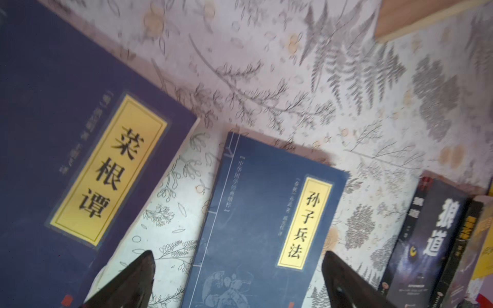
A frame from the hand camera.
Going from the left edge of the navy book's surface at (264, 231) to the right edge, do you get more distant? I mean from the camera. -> yes
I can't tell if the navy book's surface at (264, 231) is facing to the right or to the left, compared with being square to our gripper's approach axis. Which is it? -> right
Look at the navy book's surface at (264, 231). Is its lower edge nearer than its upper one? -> no
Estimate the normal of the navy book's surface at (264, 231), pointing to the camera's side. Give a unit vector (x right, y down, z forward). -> [0.28, 0.12, -0.95]
